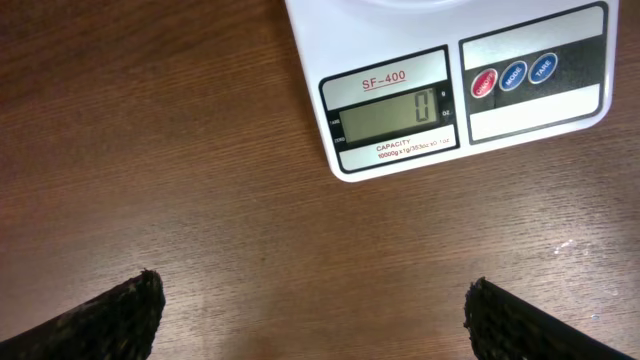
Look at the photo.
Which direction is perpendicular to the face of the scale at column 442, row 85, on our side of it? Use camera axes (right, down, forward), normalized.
[-0.06, 0.37, -0.93]

